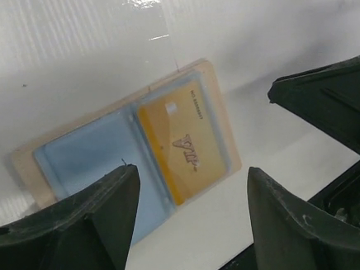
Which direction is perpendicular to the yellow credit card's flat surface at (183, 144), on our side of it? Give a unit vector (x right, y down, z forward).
x=0.52, y=0.13, z=-0.85

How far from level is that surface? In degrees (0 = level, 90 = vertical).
1 deg

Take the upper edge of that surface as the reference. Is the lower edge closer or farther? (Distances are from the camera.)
Farther

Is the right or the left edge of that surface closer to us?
The left edge

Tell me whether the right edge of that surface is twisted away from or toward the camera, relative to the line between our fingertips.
Away from the camera

